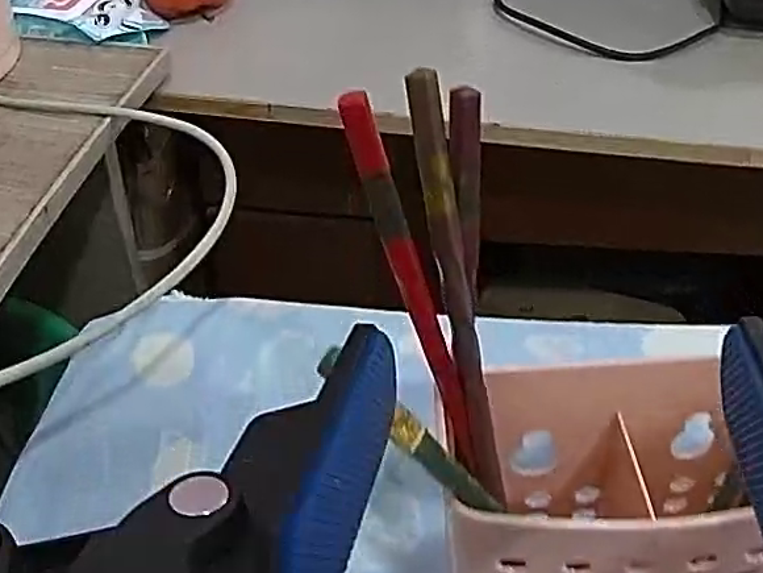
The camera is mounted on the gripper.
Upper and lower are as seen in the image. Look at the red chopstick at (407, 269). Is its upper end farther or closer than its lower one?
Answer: Closer.
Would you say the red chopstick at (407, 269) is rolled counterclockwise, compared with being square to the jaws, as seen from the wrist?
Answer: Yes.
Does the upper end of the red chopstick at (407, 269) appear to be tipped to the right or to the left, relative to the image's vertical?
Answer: To the left.
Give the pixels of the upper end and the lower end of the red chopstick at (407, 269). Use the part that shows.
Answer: (349, 91) and (470, 444)
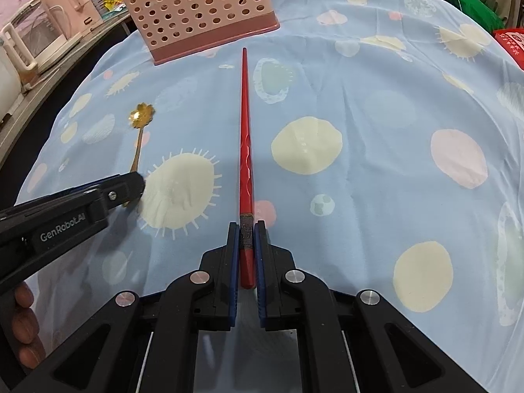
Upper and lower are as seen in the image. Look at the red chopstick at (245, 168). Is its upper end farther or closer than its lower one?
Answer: Farther.
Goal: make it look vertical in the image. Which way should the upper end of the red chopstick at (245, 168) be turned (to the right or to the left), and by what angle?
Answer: Turn it to the right by 1 degree.
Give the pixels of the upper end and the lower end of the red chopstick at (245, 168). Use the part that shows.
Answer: (244, 47) and (247, 288)
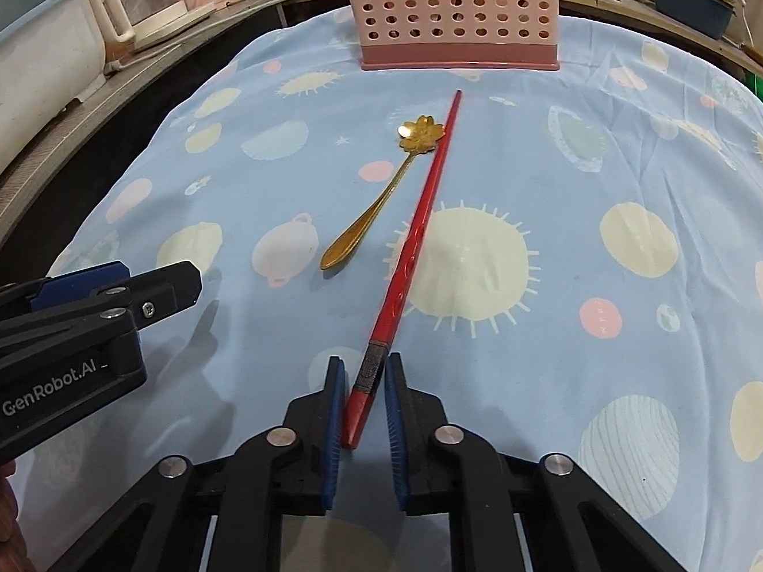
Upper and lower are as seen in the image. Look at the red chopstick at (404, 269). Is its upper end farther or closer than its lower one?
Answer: Farther.
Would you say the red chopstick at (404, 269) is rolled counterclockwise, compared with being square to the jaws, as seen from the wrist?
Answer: No.
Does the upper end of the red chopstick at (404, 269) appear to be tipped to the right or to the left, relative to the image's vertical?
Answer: To the right.
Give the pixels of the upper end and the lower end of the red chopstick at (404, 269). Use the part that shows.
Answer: (459, 90) and (344, 447)
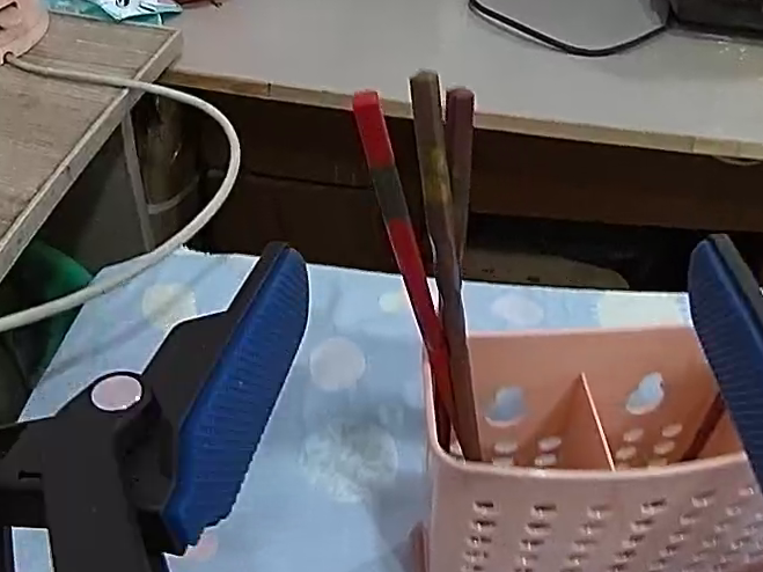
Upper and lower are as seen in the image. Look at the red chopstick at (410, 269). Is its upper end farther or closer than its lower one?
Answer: Closer.
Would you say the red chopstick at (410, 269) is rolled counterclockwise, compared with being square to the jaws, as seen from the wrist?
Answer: Yes.
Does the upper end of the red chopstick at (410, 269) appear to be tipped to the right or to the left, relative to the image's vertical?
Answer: To the left.
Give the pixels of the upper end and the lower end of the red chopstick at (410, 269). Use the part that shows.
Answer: (364, 90) and (463, 444)
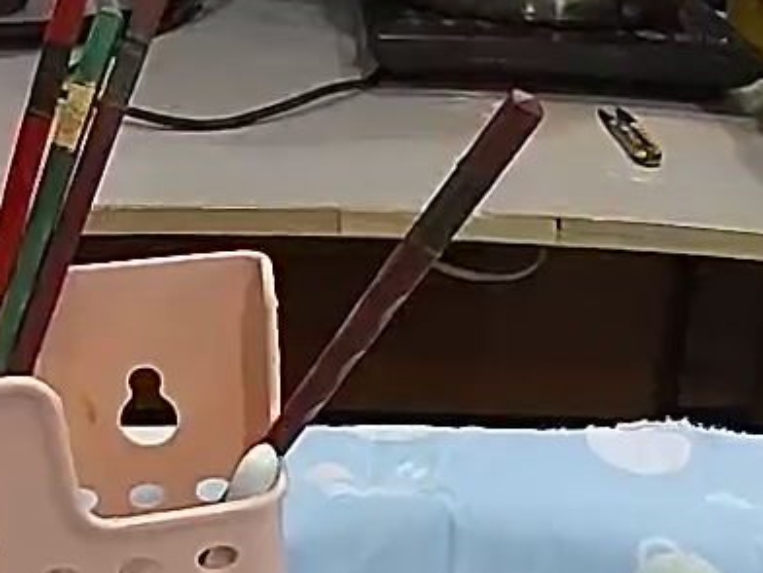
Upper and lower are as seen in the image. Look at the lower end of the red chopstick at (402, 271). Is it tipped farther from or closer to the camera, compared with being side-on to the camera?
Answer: Farther from the camera.
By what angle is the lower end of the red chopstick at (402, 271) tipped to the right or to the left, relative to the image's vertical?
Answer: To the left by 37 degrees.
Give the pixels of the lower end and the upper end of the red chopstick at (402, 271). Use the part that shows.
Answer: (272, 448) and (533, 96)
